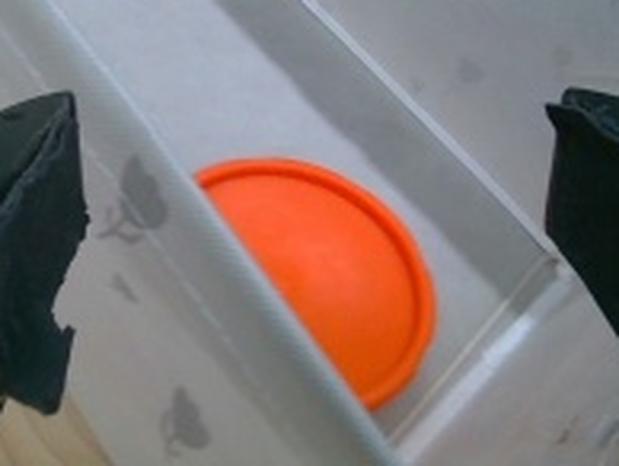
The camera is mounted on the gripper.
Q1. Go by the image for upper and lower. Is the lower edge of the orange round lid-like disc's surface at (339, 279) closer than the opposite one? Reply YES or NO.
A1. YES

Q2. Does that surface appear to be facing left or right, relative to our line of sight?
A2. Right.

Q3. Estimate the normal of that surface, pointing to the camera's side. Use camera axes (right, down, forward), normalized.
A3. (0.31, -0.41, -0.86)

